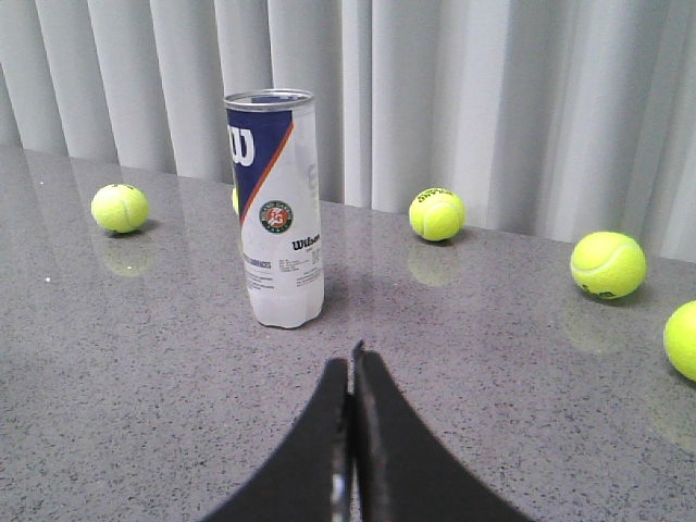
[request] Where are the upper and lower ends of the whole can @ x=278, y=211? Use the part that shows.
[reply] x=269, y=89 and x=285, y=327
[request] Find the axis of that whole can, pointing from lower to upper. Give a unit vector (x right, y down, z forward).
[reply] x=0.00, y=-0.88, z=-0.47
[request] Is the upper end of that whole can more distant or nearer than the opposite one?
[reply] Nearer
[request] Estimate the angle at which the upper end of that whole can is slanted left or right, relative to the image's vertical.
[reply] Left by 4°
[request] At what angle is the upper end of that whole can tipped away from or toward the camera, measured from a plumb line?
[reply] Toward the camera by 2°
